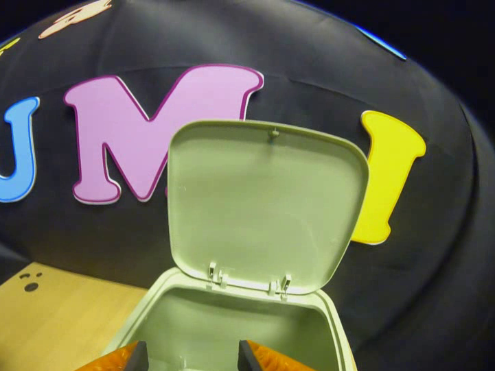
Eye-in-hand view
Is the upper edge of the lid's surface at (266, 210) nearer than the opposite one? Yes.
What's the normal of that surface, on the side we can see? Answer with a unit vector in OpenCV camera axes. (-0.07, 0.21, -0.97)
